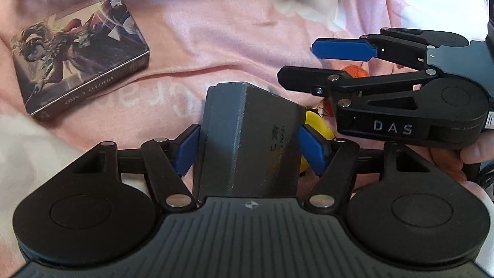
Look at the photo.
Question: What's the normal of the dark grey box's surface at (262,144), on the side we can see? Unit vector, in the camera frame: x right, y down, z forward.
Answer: x=0.63, y=0.08, z=-0.77

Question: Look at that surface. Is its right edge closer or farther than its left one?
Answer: farther

